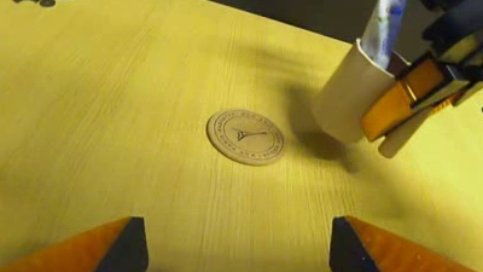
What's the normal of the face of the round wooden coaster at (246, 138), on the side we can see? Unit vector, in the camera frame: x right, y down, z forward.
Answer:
(0.30, -0.67, -0.68)
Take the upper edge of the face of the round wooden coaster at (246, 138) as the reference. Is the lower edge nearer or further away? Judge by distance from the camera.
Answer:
nearer
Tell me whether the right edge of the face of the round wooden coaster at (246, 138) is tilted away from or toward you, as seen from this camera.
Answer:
away
